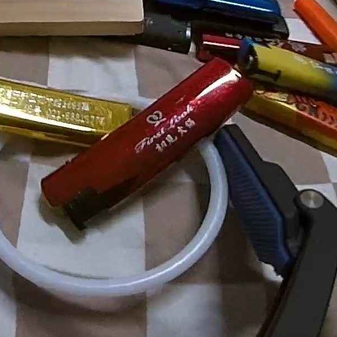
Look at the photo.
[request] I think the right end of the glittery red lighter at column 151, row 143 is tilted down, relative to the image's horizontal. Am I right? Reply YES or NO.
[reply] NO
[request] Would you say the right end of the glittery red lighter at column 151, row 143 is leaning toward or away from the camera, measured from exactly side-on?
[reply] Away
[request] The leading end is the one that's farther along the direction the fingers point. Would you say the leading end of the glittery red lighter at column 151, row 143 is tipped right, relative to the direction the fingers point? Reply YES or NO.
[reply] YES
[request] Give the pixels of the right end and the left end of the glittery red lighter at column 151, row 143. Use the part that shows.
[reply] column 244, row 68 and column 51, row 209
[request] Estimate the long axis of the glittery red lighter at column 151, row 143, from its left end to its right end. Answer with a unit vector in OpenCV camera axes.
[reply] [0.79, -0.60, 0.16]
